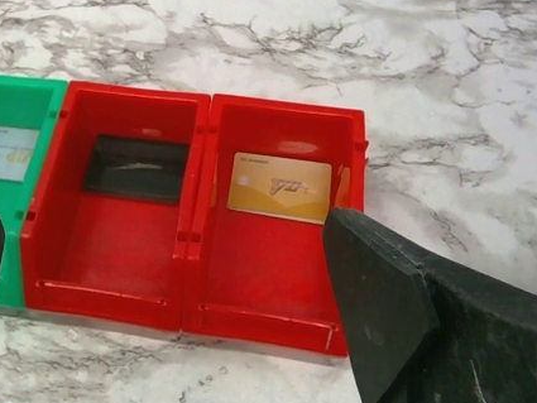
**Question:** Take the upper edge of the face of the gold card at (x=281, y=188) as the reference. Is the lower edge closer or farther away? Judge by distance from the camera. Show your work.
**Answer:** Normal (right, down, forward): x=0.08, y=-0.38, z=-0.92
Result: closer

